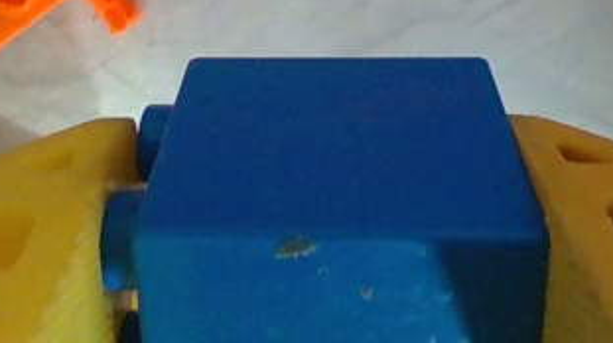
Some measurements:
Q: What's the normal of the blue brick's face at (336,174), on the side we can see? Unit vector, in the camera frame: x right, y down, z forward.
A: [0.02, -0.76, -0.65]
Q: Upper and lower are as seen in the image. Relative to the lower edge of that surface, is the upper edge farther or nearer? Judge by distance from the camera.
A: Farther
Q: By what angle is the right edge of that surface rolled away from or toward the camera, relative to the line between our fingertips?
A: 2° away
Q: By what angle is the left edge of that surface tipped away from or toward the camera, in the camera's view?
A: 3° toward
